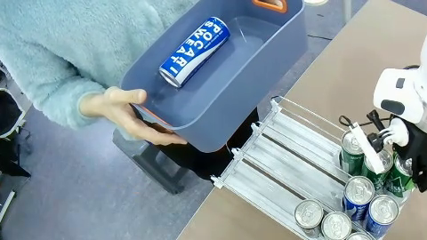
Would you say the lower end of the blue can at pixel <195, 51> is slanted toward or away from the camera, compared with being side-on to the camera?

toward

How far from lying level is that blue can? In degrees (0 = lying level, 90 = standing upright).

0°

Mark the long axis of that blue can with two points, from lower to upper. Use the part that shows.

<167, 81> and <224, 23>

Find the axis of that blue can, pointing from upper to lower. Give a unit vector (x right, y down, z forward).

x=-0.63, y=0.76, z=-0.17

